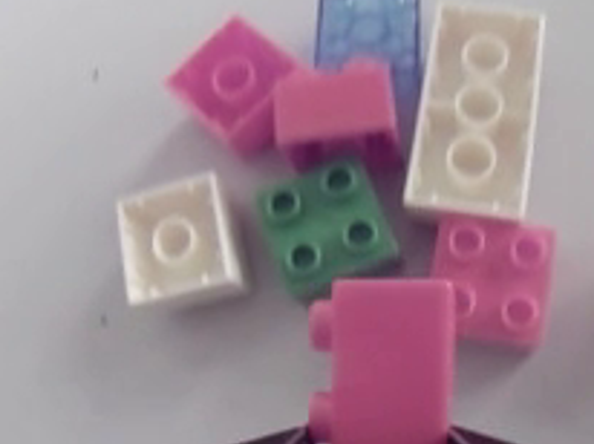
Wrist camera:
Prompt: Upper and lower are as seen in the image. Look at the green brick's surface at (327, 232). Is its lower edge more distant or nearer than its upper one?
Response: Nearer.

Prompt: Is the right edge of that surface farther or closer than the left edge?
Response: Closer.

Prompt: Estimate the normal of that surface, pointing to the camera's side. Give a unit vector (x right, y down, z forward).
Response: [-0.24, -0.29, -0.93]

